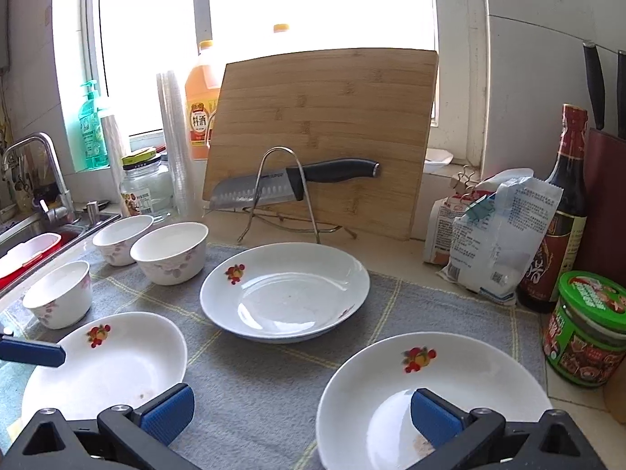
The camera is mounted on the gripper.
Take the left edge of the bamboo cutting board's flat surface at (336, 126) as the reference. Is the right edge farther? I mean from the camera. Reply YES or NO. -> NO
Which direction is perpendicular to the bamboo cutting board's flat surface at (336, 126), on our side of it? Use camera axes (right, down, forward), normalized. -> x=-0.50, y=0.01, z=-0.86
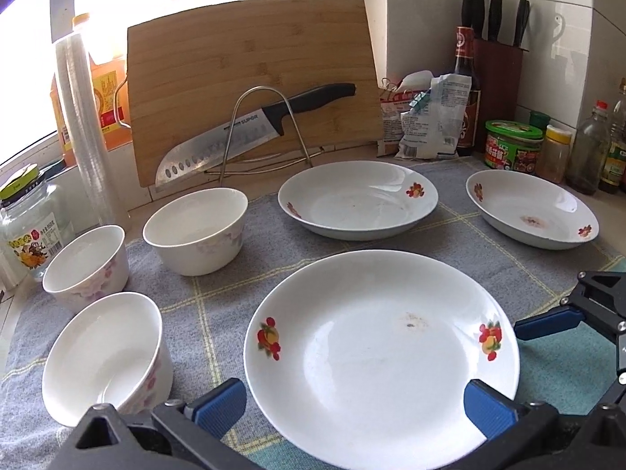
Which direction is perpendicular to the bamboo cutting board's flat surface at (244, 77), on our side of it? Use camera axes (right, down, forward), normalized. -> x=0.23, y=0.14, z=-0.96
